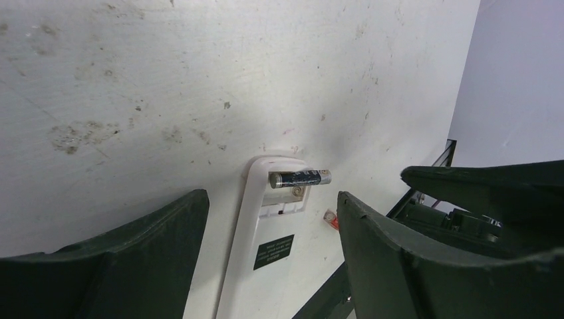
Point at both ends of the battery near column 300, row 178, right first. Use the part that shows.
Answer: column 331, row 176 and column 269, row 181
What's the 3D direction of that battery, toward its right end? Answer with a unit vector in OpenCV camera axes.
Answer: [0.82, -0.02, 0.58]
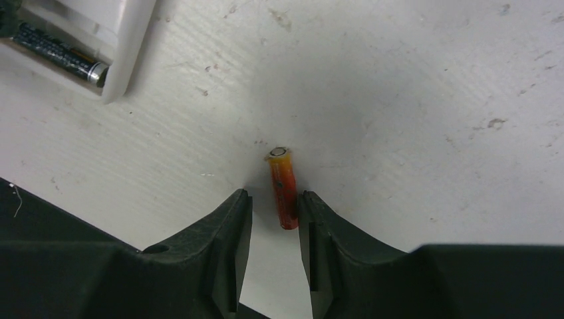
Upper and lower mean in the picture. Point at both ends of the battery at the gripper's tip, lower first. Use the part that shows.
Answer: column 290, row 229 and column 277, row 147
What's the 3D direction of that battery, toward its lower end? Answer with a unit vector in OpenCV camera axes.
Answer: [0.14, 0.92, 0.38]
